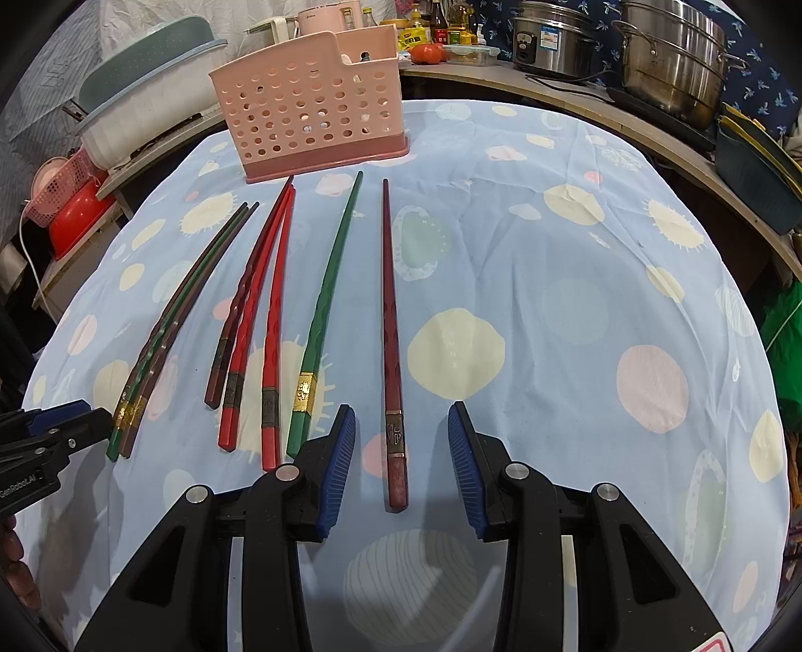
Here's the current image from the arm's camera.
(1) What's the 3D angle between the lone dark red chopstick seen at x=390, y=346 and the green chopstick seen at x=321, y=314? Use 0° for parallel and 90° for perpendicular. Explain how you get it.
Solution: Ends: upper x=384, y=179; lower x=399, y=513
Axis, lower to upper (right, down, forward): (-0.05, -0.80, 0.60)
Other ends: upper x=360, y=171; lower x=295, y=460
Other axis, lower to upper: (0.03, -0.80, 0.60)
Result: 5°.
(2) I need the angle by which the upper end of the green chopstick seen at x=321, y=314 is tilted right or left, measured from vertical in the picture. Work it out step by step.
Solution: Ends: upper x=360, y=171; lower x=295, y=460
Result: Right by 13°.
